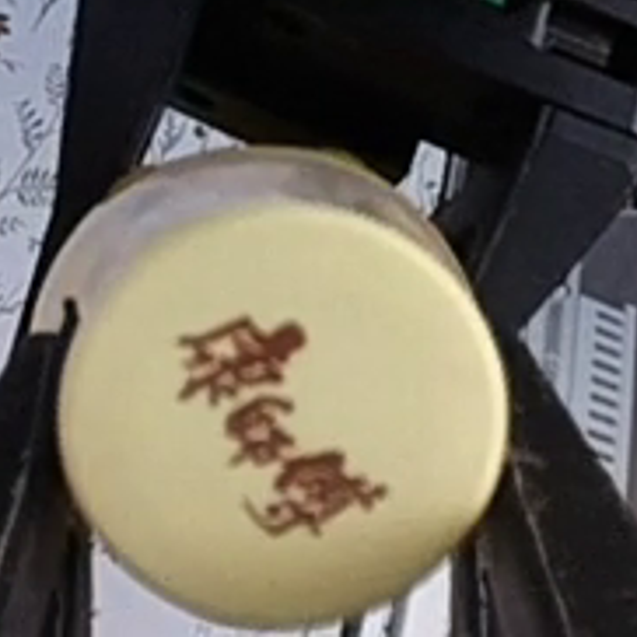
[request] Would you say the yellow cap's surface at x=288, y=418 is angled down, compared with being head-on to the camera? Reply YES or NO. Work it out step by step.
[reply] Normal (right, down, forward): [0.02, 0.09, -1.00]
Result: YES
